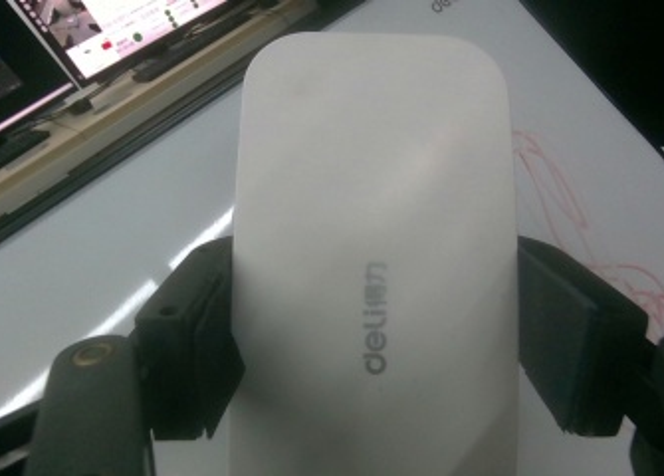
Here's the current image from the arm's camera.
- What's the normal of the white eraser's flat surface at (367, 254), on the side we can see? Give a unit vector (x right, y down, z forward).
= [-0.02, -0.21, -0.98]
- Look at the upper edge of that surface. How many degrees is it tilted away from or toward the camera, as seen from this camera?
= away from the camera by 10 degrees
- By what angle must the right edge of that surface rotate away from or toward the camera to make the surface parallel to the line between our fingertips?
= turn it away from the camera by 1 degree
